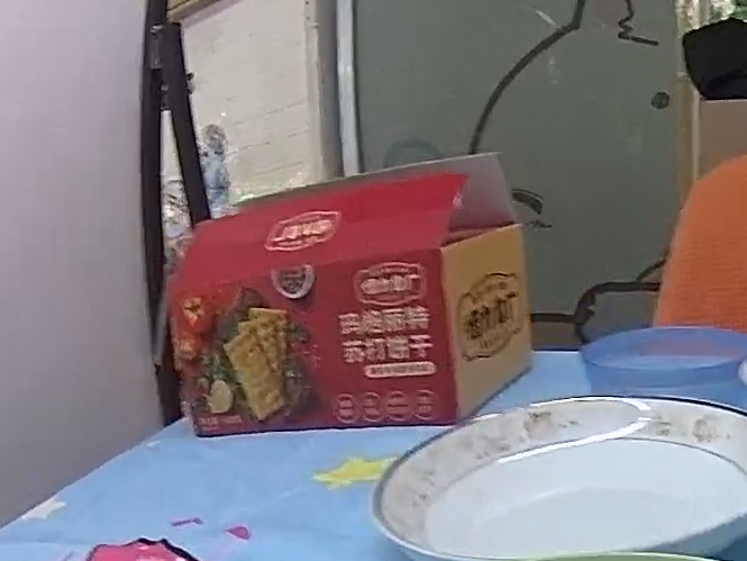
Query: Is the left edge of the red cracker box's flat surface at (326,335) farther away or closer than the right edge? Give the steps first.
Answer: Normal (right, down, forward): x=-0.52, y=0.17, z=-0.84
Result: Farther away.
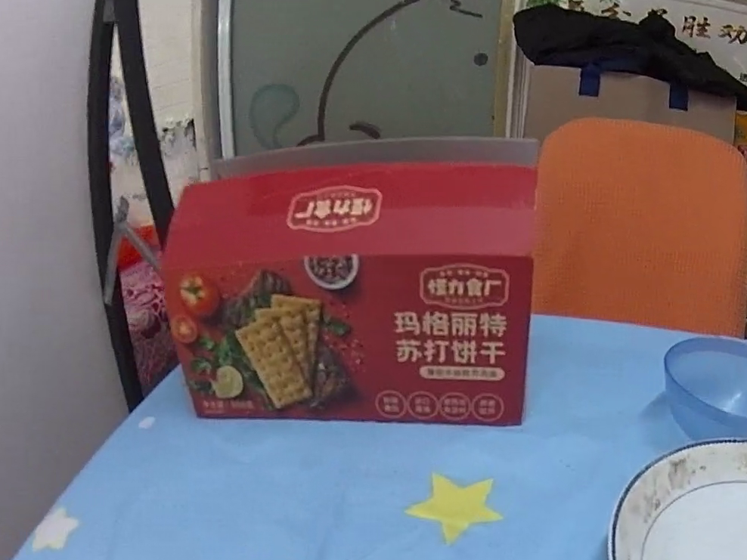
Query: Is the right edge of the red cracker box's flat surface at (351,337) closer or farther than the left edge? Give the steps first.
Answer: Normal (right, down, forward): x=-0.24, y=0.34, z=-0.91
Result: Closer.
